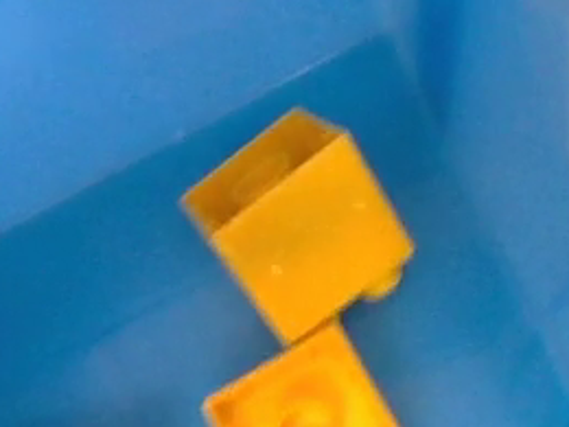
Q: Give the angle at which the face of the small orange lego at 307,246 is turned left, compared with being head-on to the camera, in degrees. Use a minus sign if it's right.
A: -14
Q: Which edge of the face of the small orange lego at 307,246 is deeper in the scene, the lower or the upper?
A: the lower edge
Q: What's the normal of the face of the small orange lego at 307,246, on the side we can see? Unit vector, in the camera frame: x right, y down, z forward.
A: x=0.21, y=0.17, z=-0.96
